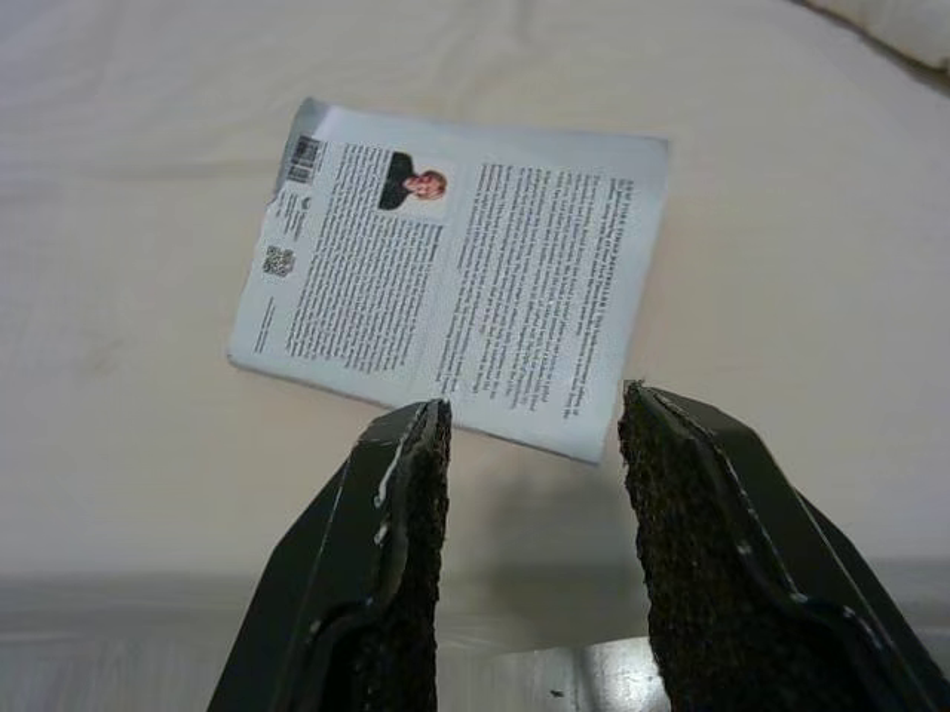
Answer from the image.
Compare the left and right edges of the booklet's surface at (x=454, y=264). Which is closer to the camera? Right.
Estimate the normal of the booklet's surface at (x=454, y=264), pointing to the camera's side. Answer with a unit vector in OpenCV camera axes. (-0.39, 0.05, -0.92)
